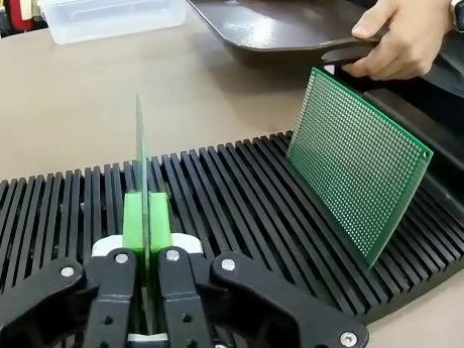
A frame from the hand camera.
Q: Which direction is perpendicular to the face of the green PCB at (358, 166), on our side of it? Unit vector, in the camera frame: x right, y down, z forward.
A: x=-0.92, y=-0.01, z=-0.40
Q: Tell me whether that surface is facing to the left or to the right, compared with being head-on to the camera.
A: Left.
